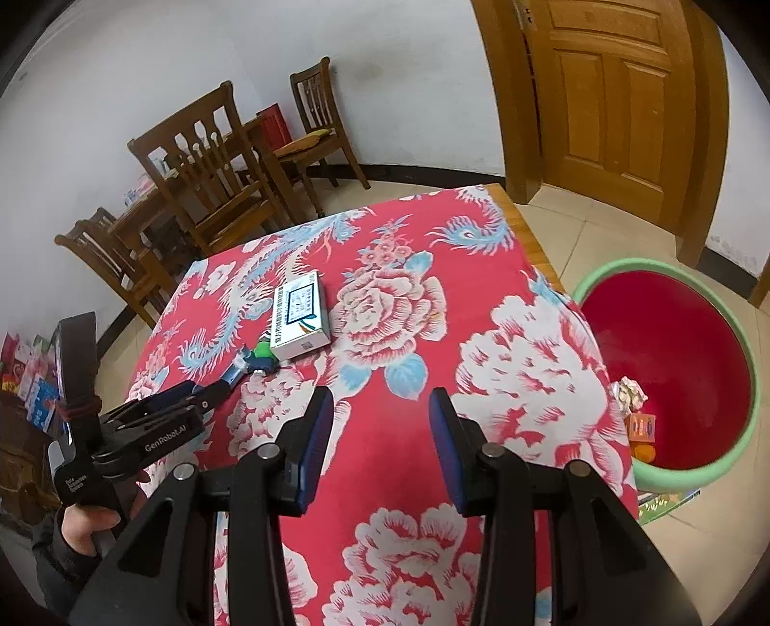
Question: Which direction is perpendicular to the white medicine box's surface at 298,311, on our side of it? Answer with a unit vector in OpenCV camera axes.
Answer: (-0.28, -0.68, -0.68)

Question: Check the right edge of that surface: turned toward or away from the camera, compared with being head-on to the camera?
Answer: toward the camera

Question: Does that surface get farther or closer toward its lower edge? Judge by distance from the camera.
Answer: closer

